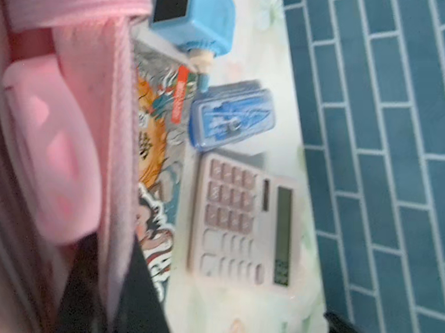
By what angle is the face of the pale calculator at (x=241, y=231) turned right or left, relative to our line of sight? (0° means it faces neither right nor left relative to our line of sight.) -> right by 48°
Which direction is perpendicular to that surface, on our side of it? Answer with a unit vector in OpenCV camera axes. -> [0.71, 0.05, -0.70]
